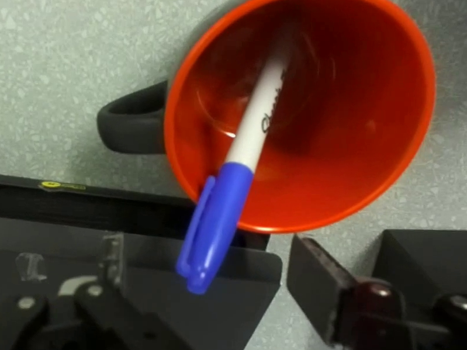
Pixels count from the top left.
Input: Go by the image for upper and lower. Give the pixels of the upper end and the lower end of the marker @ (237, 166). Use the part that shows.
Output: (292, 26) and (188, 291)
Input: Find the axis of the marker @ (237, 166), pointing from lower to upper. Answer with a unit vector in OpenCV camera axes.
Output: [0.30, -0.81, 0.50]
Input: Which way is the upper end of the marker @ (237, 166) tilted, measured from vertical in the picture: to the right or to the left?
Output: To the right
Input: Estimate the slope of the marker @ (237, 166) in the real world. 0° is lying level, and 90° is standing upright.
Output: 48 degrees
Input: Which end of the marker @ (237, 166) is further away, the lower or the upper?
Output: The upper end
